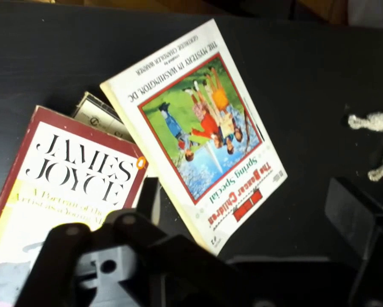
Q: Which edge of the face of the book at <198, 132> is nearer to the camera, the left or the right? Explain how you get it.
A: Normal (right, down, forward): x=0.57, y=0.03, z=-0.82
Result: the left edge
